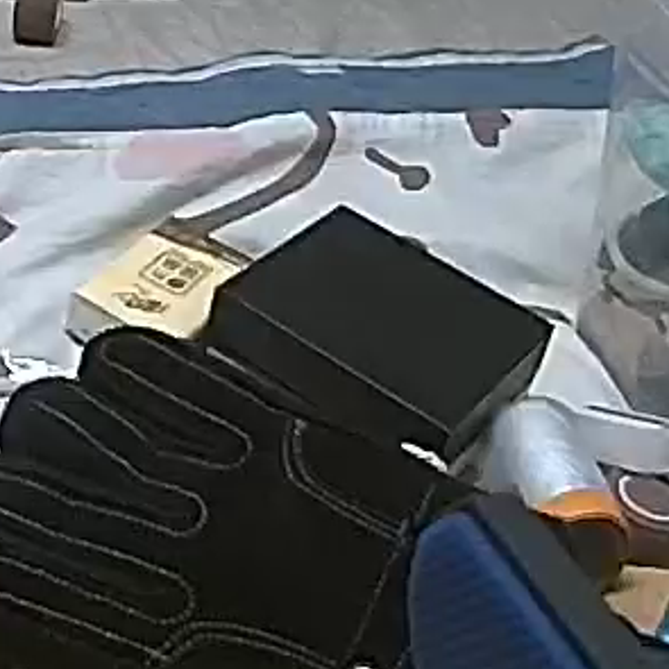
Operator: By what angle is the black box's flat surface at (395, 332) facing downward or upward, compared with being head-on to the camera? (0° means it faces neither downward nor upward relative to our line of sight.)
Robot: 52° up
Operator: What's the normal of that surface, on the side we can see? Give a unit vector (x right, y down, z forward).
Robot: [0.22, -0.76, -0.61]
